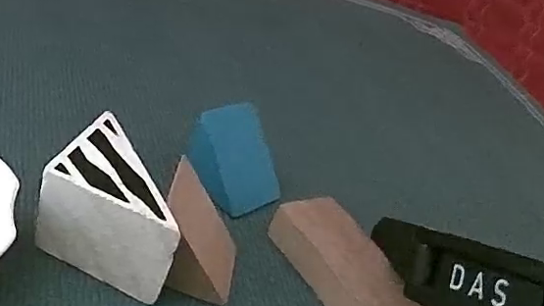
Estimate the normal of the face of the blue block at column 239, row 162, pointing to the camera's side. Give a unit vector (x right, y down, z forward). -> (0.74, -0.14, -0.66)
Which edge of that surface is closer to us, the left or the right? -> The left edge.
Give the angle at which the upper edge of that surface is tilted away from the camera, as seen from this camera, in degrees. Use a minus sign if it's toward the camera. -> 11
